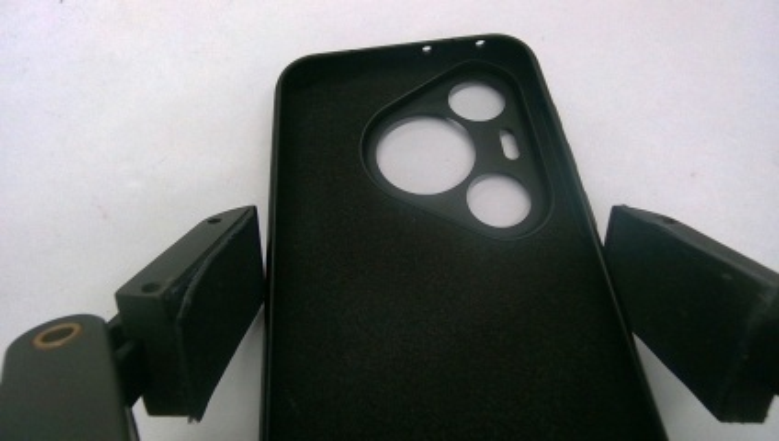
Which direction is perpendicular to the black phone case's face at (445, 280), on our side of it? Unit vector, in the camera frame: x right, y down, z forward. (-0.06, -0.43, -0.90)
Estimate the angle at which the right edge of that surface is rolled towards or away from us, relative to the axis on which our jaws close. towards by 3°
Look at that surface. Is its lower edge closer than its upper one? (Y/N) Y
